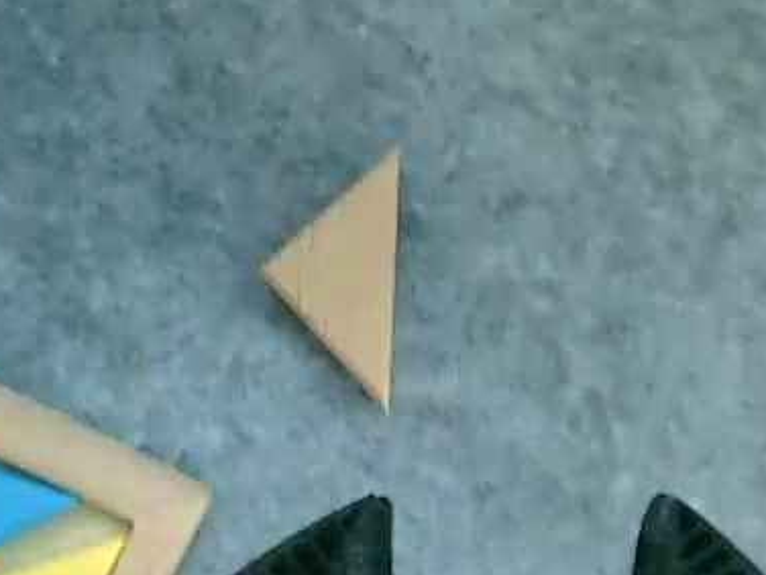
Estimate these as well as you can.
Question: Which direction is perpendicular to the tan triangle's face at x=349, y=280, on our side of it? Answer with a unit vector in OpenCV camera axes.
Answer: (0.02, -0.08, -1.00)

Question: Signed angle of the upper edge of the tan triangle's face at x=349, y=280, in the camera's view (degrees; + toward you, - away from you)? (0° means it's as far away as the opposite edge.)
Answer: -5

